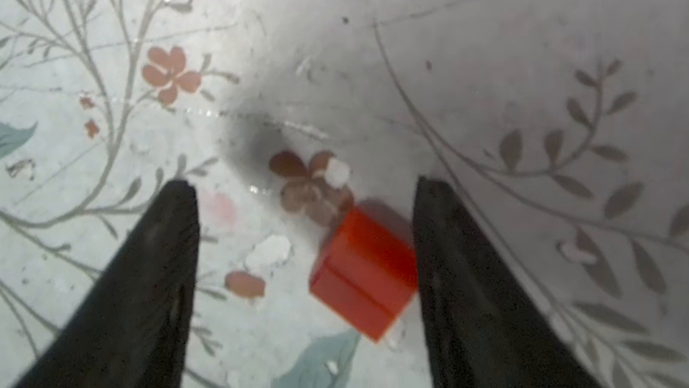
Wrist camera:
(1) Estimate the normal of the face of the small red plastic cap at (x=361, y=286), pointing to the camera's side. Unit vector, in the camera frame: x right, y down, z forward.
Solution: (-0.14, 0.55, -0.82)
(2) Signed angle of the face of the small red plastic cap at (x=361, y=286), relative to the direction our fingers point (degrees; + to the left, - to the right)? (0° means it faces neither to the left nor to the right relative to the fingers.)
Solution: 12
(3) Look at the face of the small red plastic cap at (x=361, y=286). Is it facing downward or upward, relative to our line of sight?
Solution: Downward.
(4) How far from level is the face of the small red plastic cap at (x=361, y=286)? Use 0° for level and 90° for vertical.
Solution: 3°.
